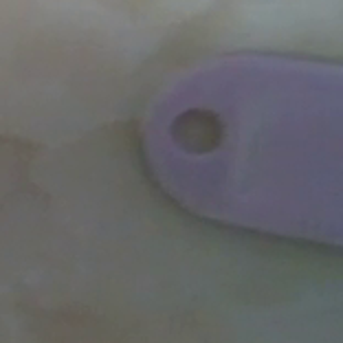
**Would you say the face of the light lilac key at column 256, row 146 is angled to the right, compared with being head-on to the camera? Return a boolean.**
True

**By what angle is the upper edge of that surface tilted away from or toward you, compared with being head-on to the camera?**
8 degrees away from me

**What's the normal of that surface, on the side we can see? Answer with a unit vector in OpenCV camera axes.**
(0.10, -0.12, -0.99)

